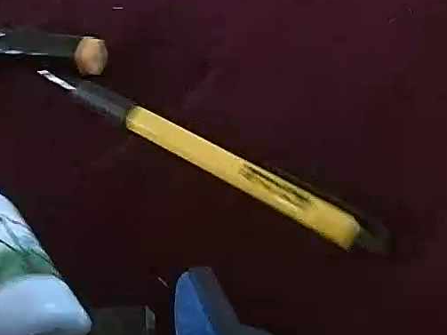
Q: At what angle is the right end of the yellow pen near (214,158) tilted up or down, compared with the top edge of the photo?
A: Down by 28 degrees.
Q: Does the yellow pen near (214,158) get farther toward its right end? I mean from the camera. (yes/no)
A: No.
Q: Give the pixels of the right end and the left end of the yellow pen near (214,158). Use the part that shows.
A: (383,251) and (40,70)
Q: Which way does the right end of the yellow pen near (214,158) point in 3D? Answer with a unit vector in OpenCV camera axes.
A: (0.83, 0.44, -0.34)
